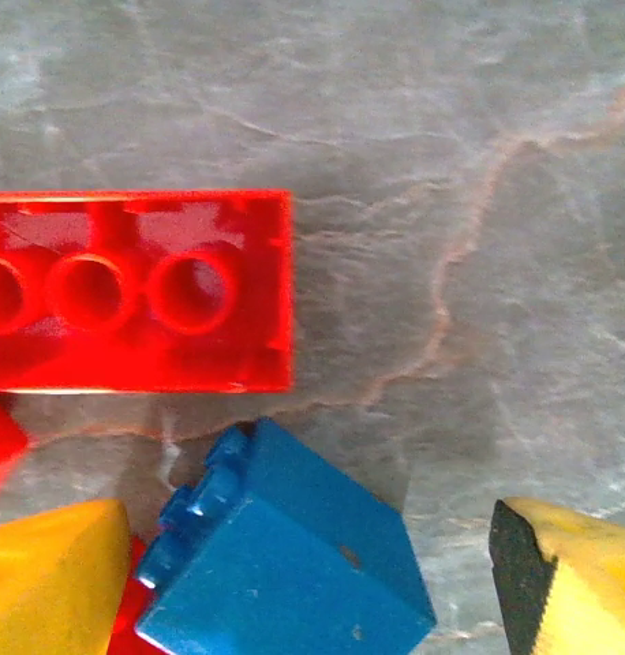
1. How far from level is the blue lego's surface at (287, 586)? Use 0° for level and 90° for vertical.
2 degrees
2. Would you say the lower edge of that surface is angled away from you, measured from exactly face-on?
yes
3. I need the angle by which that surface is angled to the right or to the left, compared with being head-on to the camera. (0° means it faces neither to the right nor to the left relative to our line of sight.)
1 degree to the right
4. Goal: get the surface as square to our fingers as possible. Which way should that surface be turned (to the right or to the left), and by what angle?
turn it 3 degrees to the left
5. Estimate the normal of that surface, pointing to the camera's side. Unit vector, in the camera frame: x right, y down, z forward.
[0.06, 0.19, -0.98]
